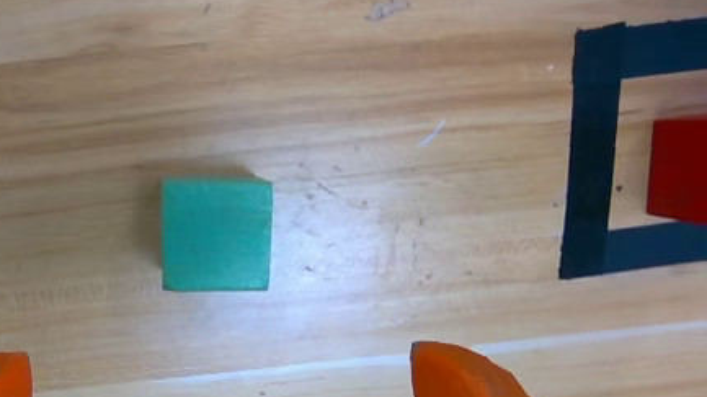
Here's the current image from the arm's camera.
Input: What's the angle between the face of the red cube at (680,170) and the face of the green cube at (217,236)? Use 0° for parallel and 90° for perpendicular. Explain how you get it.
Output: Normal (right, down, forward): x=-0.97, y=0.08, z=-0.25
Other normal: x=0.28, y=0.11, z=-0.95
Result: 89 degrees
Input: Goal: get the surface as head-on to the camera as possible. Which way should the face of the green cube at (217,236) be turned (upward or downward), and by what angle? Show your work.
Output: Normal (right, down, forward): x=0.28, y=0.11, z=-0.95
Result: turn it upward by 9 degrees
